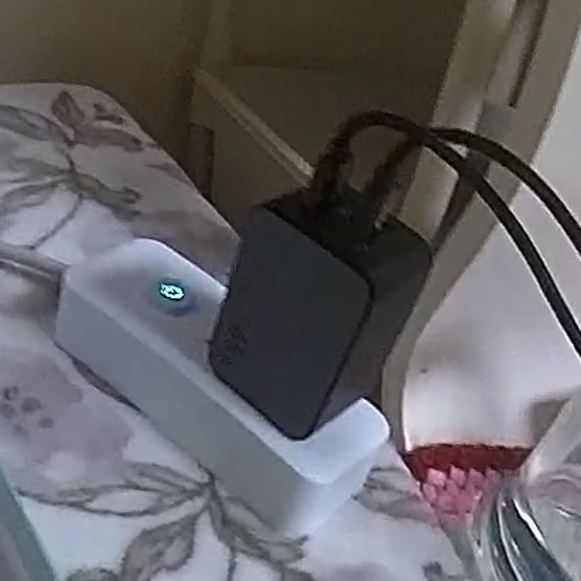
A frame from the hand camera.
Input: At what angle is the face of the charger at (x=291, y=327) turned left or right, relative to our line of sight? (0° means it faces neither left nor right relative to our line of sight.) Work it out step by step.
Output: Normal (right, down, forward): x=-0.54, y=0.35, z=-0.76
Result: left by 36°
